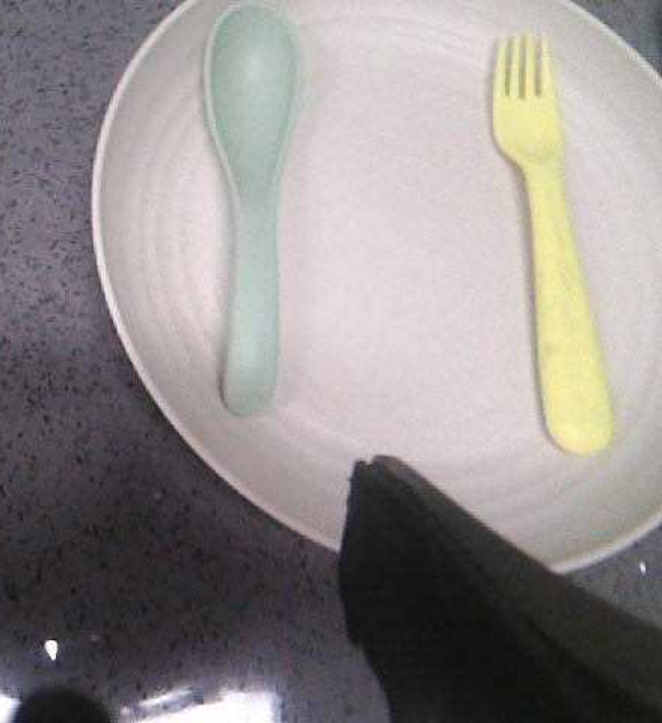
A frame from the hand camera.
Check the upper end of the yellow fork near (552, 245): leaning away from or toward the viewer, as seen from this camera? away
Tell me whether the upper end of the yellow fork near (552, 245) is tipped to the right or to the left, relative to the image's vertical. left
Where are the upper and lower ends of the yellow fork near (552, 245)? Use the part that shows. (516, 34) and (587, 453)
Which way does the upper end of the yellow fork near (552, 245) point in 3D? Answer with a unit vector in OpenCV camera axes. (-0.05, -0.96, 0.29)
